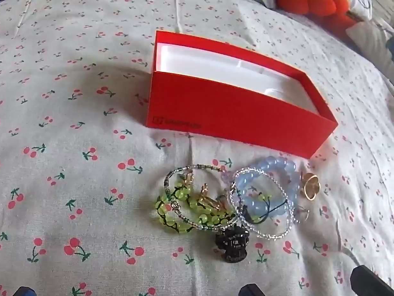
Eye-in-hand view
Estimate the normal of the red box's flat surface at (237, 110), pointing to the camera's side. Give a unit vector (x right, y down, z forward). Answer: (0.06, 0.73, -0.68)
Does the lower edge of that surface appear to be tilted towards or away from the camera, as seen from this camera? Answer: away
